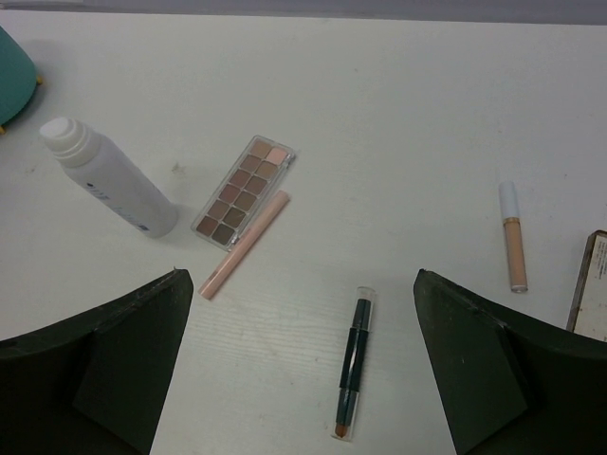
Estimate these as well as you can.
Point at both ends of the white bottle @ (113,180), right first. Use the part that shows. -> (170,230) and (48,121)
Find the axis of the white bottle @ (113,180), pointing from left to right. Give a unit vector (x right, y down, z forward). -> (0.17, 0.43, 0.89)
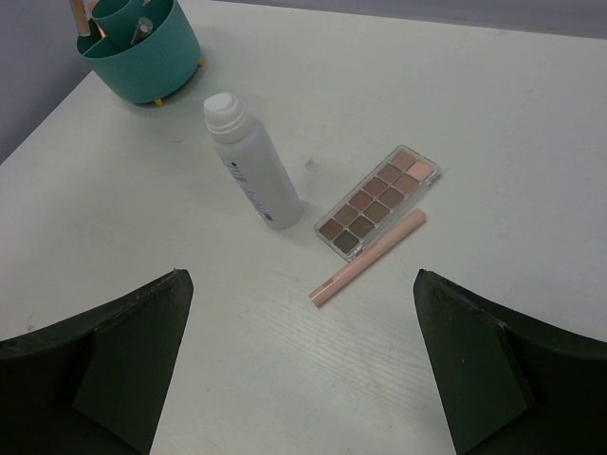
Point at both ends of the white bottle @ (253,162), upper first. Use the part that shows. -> (214,94) and (290,226)
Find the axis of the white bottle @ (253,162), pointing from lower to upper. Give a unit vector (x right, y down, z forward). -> (-0.27, -0.51, -0.81)
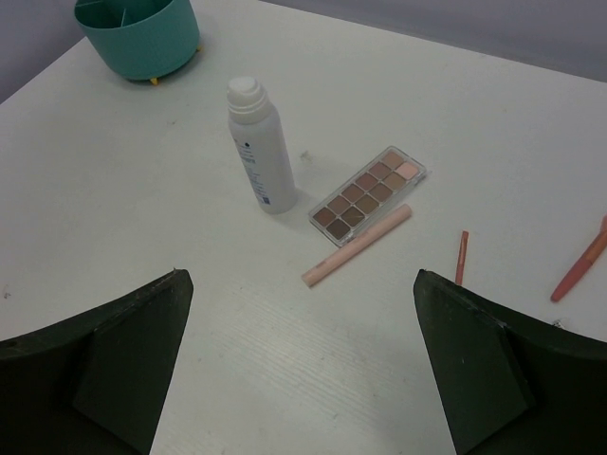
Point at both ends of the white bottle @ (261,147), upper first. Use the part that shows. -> (240,77) and (281,212)
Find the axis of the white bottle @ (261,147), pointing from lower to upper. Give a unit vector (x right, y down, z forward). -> (-0.13, -0.54, -0.83)
